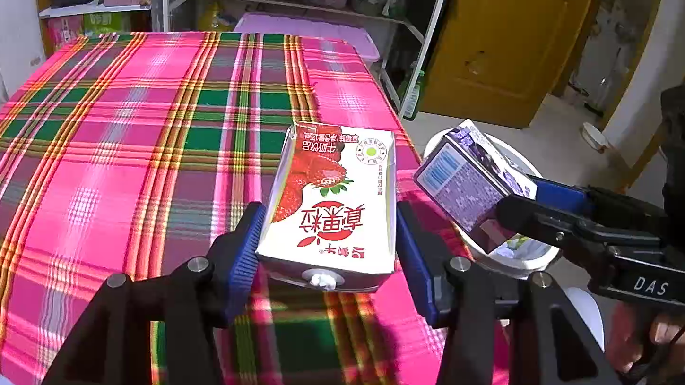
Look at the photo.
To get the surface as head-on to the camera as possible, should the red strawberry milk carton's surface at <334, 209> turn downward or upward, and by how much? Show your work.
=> Normal (right, down, forward): (0.05, -0.59, -0.81)
Result: Turn it downward by 32°.
